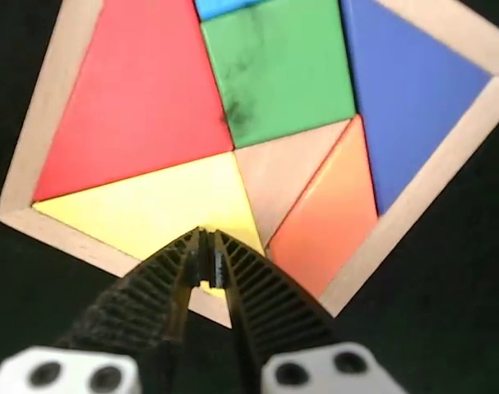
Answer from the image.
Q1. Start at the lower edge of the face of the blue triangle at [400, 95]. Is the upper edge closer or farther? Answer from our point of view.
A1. closer

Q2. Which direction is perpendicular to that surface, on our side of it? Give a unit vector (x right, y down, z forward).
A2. [0.00, 0.37, -0.93]

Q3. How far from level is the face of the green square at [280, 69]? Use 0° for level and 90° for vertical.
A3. 2 deg

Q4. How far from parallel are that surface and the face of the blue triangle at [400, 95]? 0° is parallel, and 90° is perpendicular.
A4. 1 deg

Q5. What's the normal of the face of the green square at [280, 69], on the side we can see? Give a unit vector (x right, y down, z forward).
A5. [0.00, 0.36, -0.93]

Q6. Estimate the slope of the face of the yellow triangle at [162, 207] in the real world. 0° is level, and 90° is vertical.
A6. 0 deg

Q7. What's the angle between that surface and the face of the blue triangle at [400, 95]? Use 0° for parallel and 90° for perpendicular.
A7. 1 deg

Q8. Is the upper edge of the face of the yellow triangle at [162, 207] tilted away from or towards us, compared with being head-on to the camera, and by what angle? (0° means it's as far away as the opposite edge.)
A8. towards us by 25 deg

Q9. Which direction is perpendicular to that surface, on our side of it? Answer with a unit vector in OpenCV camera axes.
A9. [0.00, 0.39, -0.92]

